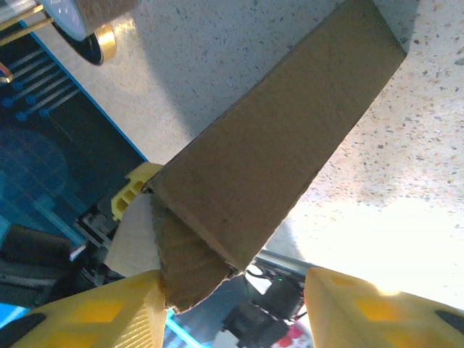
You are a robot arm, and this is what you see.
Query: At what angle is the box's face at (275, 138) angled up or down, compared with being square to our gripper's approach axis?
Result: Up by 32 degrees
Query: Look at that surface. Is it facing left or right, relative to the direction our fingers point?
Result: Right
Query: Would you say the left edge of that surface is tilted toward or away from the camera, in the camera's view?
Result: Toward
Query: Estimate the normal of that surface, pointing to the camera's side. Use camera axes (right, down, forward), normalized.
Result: (0.44, -0.11, -0.89)
